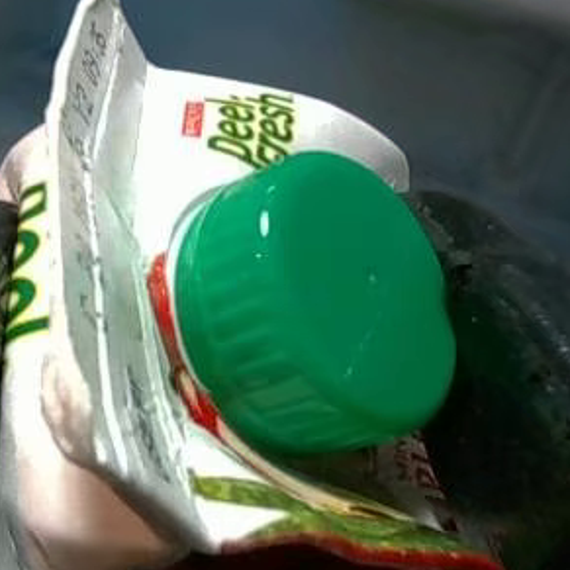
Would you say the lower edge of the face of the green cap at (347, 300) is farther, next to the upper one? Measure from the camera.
no
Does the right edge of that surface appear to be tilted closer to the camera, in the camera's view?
no
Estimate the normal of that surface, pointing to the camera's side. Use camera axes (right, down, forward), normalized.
[0.57, -0.30, -0.76]
